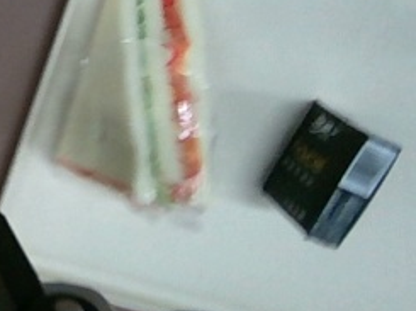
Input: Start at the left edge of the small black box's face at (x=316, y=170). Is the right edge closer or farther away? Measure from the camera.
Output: closer
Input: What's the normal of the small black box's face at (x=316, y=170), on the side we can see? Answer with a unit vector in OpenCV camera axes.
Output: [-0.76, -0.31, -0.58]
